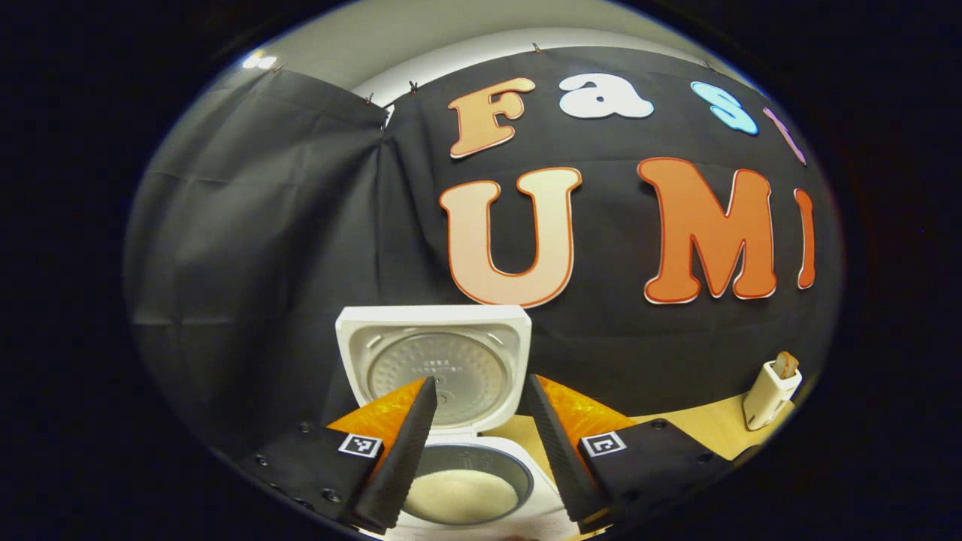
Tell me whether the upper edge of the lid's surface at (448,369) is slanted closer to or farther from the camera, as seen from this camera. closer to the camera
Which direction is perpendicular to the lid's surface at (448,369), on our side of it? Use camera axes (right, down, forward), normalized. [0.23, 0.18, -0.96]
